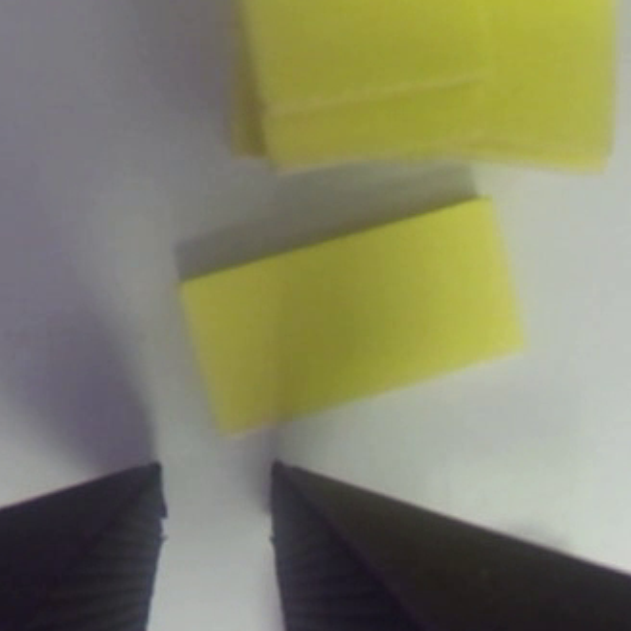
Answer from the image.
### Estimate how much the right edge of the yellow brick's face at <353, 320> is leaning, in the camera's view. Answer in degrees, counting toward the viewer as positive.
-7

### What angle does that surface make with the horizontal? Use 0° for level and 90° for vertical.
0 degrees

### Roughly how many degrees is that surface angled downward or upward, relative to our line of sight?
down by 6 degrees

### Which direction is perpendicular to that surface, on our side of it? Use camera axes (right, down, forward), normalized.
(0.07, 0.10, -0.99)

